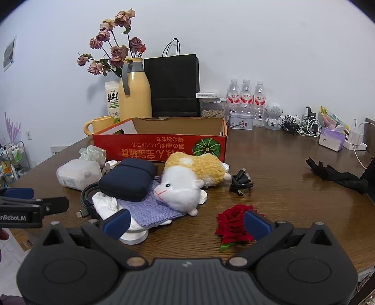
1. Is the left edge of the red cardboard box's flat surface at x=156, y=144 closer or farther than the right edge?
Farther.
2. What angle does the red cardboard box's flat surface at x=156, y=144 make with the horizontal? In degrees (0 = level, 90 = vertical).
88 deg.
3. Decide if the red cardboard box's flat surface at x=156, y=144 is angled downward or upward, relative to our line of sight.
Down.
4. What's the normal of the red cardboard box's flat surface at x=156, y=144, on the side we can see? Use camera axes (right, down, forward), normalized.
(-0.17, 0.39, -0.90)
